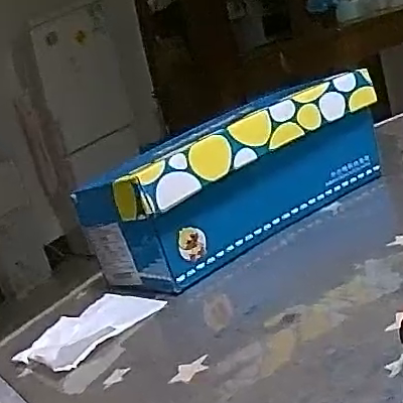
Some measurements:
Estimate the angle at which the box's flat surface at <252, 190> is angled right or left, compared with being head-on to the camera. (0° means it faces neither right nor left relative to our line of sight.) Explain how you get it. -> Normal (right, down, forward): [0.50, 0.09, -0.86]
Result: 34 degrees right.
